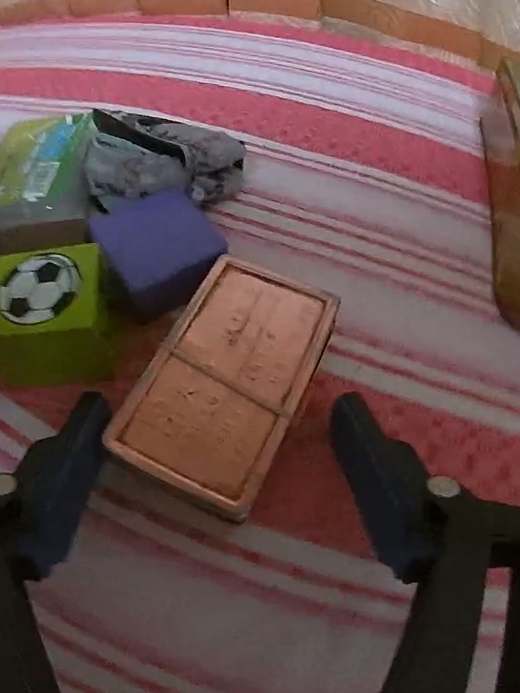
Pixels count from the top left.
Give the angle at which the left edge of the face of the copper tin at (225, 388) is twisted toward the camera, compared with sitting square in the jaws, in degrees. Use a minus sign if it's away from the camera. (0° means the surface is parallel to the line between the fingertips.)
1
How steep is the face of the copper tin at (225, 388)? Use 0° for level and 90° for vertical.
3°
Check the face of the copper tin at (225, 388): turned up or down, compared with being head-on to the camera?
up
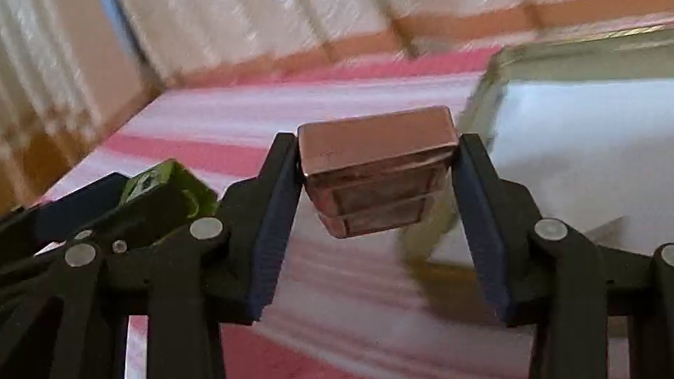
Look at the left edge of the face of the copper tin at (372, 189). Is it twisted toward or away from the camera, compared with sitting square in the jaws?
toward
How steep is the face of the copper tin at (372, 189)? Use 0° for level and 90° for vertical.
68°
